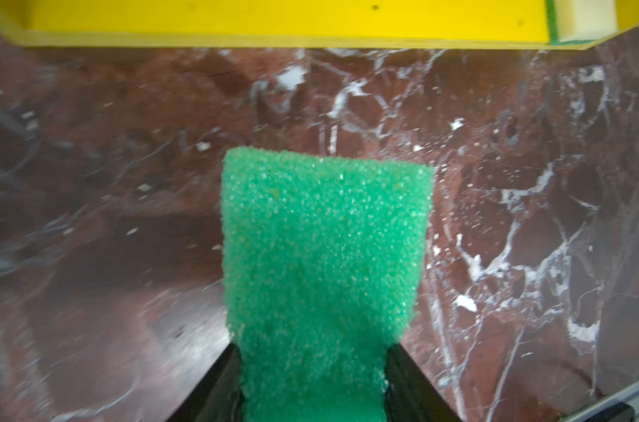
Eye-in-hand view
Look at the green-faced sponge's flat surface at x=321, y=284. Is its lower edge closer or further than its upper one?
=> further
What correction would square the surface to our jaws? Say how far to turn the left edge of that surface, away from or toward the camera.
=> turn it away from the camera by 2°
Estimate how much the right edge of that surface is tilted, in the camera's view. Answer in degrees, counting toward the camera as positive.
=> -5
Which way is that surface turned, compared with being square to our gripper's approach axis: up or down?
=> up
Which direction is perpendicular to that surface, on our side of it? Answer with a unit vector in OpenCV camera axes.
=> [0.07, 0.15, -0.99]
